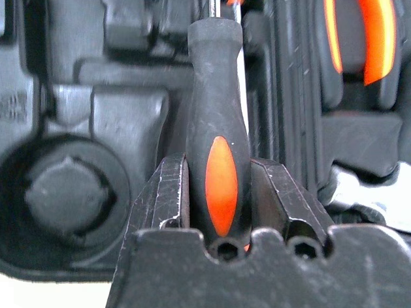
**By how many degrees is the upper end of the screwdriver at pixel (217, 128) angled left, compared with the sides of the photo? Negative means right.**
2

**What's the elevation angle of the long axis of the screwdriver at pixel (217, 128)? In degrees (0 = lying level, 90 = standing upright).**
8 deg

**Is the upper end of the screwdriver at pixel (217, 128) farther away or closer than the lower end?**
farther away

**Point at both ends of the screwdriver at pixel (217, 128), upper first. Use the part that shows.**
(213, 0) and (220, 244)

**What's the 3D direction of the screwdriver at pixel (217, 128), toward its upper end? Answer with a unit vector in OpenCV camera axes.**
(-0.02, -0.98, 0.18)

